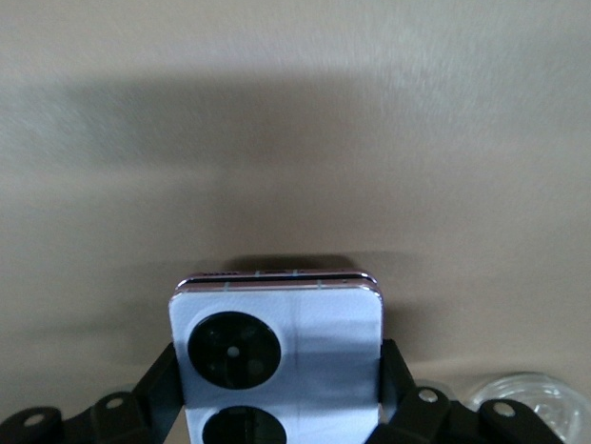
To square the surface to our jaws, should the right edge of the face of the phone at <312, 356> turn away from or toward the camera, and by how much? turn it 3° toward the camera
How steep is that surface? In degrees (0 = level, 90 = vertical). 5°
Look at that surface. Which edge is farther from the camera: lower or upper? lower
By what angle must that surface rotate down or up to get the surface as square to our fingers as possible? turn it 8° up
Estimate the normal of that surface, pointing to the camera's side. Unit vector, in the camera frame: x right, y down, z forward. (0.03, 0.26, -0.96)
